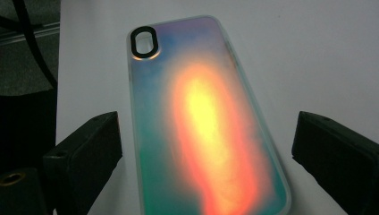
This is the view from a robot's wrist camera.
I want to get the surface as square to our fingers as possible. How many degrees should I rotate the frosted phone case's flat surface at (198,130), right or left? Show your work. Normal (right, down, forward): x=-0.04, y=-0.45, z=-0.89
Fingers: x=-0.01, y=-0.31, z=0.95
Result: Turn it 4 degrees right
